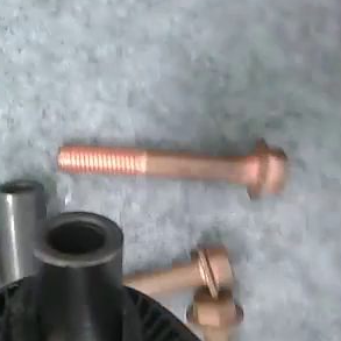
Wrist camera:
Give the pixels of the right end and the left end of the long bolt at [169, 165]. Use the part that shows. [285, 174] and [58, 156]
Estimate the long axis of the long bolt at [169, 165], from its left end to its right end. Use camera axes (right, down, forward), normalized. (1.00, 0.09, 0.04)
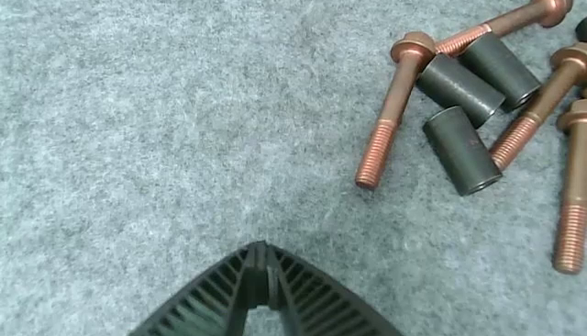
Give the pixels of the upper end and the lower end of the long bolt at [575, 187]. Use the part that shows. [579, 99] and [569, 274]
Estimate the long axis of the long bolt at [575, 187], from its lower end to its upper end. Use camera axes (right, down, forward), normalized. (0.25, -0.91, 0.33)
